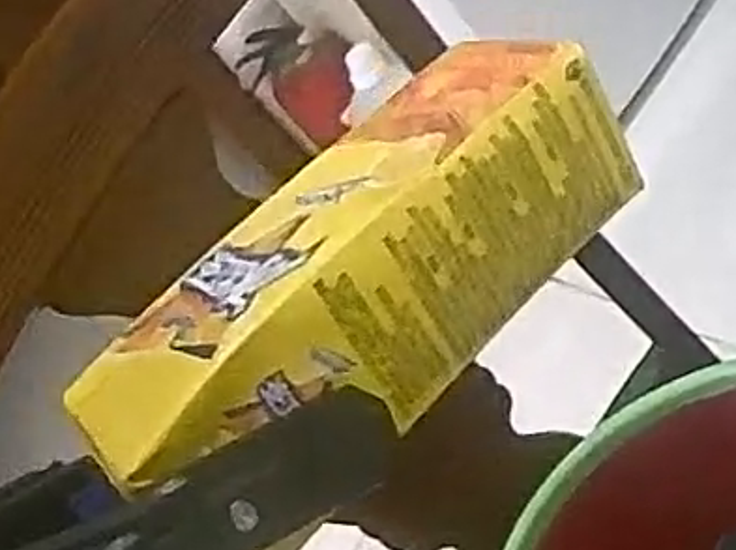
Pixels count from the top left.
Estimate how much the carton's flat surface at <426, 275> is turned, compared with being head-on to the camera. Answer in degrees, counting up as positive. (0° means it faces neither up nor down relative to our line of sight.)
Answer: -7
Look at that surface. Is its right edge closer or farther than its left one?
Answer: Farther
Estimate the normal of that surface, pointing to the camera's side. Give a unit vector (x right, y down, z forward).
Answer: x=0.38, y=0.10, z=-0.92
